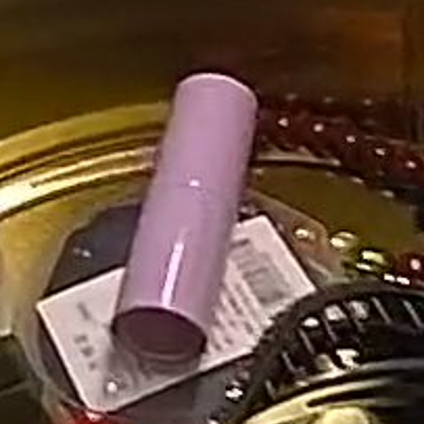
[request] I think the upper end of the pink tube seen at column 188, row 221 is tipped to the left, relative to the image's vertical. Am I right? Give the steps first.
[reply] Ends: upper column 225, row 75; lower column 152, row 366
Result: No.
